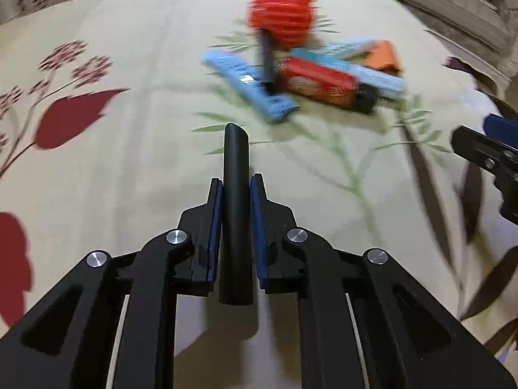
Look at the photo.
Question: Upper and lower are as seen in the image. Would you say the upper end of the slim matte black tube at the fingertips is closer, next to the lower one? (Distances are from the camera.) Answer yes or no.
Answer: no

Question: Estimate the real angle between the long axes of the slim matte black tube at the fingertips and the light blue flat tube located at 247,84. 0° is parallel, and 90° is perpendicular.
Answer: 33 deg

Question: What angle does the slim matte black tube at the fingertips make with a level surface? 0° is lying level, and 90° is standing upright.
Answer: 1 deg

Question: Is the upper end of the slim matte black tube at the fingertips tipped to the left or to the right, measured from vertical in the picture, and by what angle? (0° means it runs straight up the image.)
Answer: 0 deg

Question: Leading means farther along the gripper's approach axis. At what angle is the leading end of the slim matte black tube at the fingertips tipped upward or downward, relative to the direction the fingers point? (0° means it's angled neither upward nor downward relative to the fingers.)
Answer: up by 33 deg

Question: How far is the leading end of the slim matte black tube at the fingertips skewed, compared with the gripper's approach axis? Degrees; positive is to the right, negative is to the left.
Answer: 1

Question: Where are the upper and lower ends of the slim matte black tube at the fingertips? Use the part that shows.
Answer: 237,123 and 236,305

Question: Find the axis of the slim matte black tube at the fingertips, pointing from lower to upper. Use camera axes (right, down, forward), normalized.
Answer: (-0.04, -0.90, 0.43)

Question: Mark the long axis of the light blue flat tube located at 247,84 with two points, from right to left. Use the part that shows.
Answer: 284,122 and 209,47

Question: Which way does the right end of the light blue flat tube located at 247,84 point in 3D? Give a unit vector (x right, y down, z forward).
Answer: (0.57, 0.76, -0.31)

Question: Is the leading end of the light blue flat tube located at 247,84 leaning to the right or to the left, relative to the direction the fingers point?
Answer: left

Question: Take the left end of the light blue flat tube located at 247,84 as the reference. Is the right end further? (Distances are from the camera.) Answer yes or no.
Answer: no

